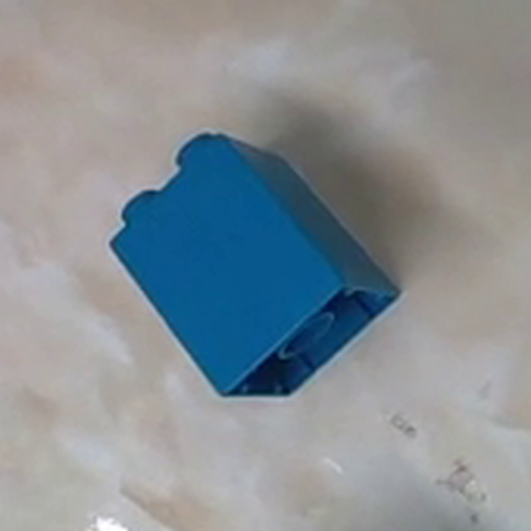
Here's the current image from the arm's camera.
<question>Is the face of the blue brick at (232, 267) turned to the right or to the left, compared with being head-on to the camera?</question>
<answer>to the left</answer>
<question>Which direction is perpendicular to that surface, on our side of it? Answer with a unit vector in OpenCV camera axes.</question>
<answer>(-0.39, -0.09, -0.92)</answer>
